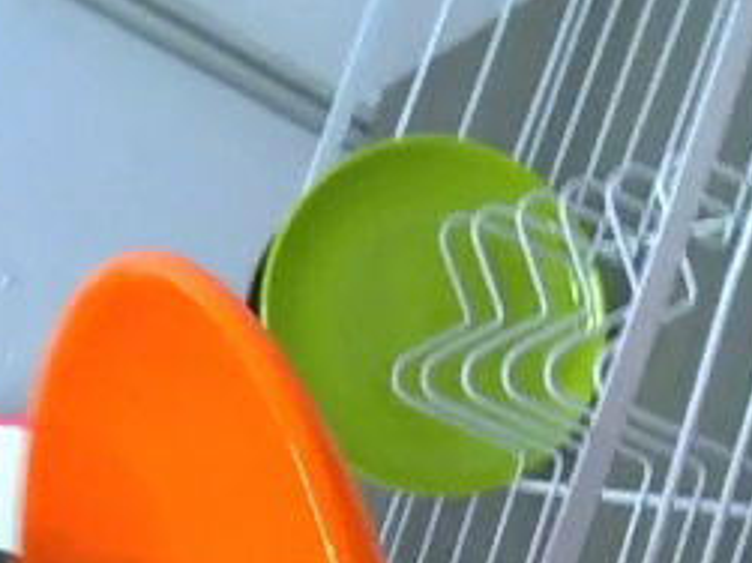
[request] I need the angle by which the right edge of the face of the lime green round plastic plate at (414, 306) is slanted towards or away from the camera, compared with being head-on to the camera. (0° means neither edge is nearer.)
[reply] 8 deg away from the camera.
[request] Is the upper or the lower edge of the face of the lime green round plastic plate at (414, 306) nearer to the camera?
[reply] The lower edge.
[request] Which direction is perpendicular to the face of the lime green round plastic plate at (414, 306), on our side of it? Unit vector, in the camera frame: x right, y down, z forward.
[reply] [0.10, -0.19, -0.98]
